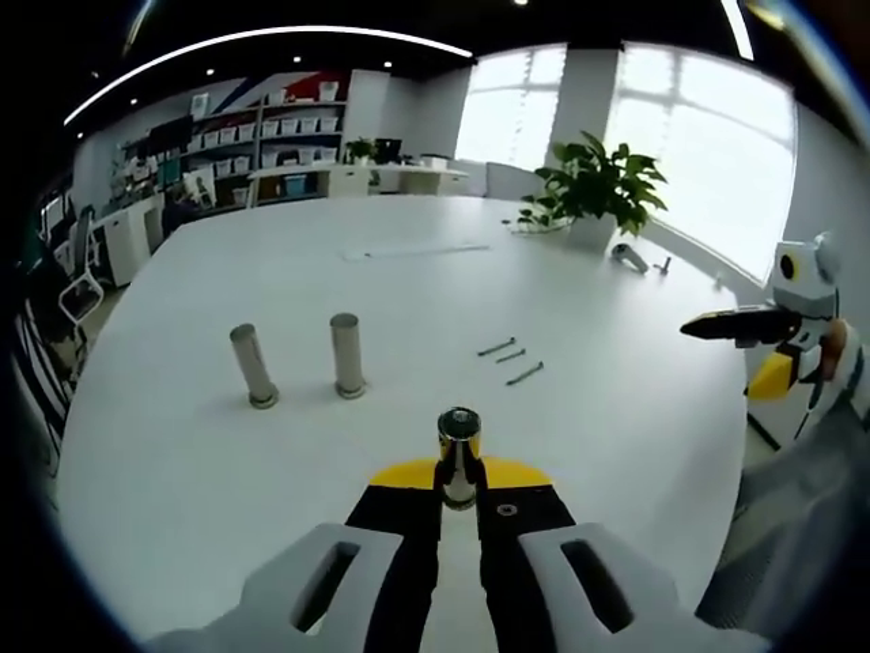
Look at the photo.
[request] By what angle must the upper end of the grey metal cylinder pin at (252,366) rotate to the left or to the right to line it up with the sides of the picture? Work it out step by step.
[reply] Ends: upper (240,325); lower (268,407)
Result: turn it right by 19 degrees
